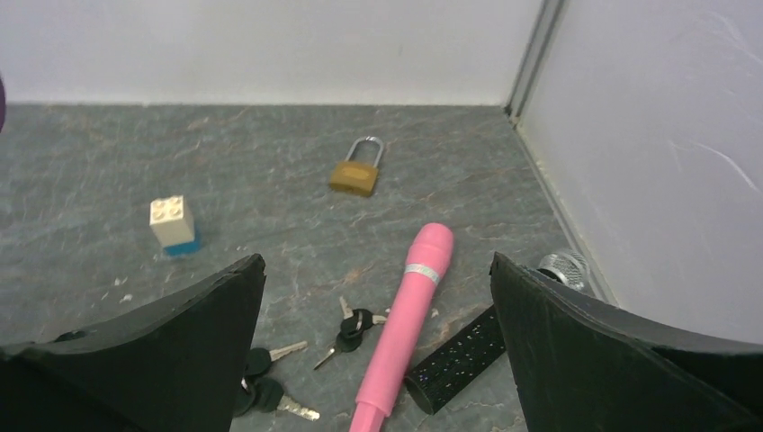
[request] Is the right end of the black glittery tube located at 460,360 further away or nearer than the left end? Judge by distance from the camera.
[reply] further away
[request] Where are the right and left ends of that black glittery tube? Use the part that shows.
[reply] 505,320 and 414,400
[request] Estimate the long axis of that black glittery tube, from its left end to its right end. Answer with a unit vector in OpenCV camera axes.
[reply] [0.78, -0.44, 0.44]
